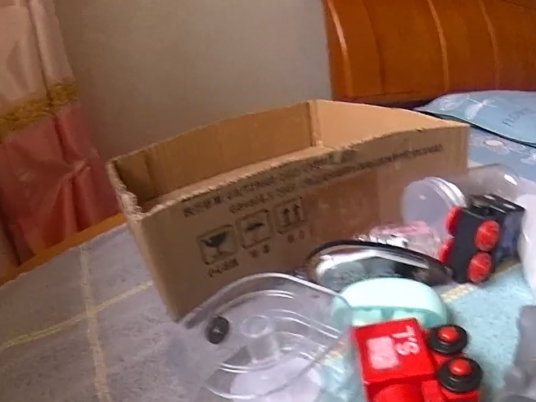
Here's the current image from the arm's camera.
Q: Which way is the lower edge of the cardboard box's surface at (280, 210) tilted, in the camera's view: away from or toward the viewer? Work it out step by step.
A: Normal (right, down, forward): (0.44, 0.25, -0.86)
Result: away
